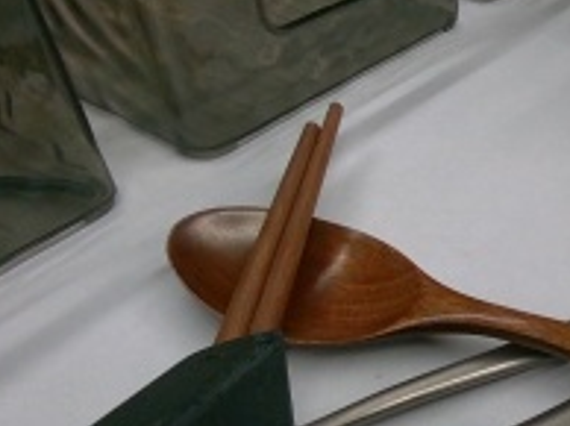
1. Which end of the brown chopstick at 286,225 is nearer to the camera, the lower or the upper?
the lower end
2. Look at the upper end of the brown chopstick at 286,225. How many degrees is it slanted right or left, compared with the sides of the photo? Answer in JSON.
{"direction": "right", "degrees": 19}
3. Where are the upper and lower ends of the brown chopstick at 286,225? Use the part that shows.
330,101 and 243,350
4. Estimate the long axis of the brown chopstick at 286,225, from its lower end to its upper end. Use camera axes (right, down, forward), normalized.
(0.24, -0.67, 0.71)
